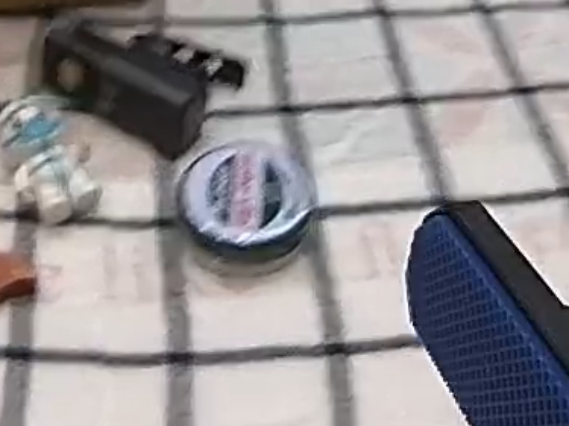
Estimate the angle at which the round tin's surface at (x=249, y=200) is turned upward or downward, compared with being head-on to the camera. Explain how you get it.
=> Normal (right, down, forward): [0.11, -0.63, -0.77]
Result: upward by 40°
